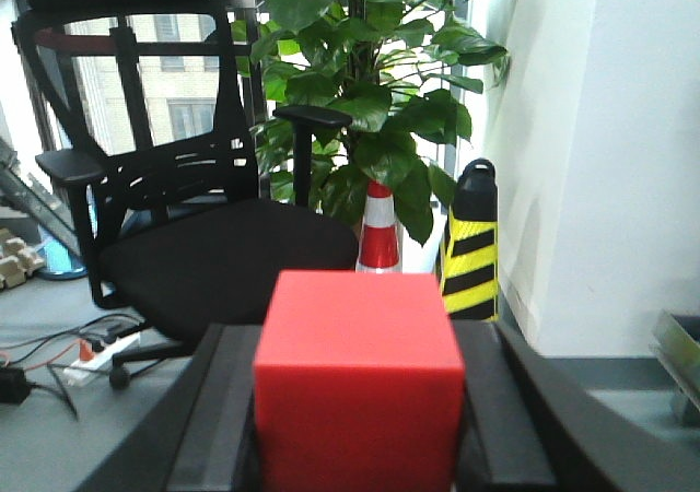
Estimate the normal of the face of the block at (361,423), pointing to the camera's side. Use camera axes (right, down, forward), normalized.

(0.02, 0.44, -0.90)

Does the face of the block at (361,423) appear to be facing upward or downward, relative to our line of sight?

Down

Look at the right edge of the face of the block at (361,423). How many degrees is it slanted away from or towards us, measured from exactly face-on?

3 deg away

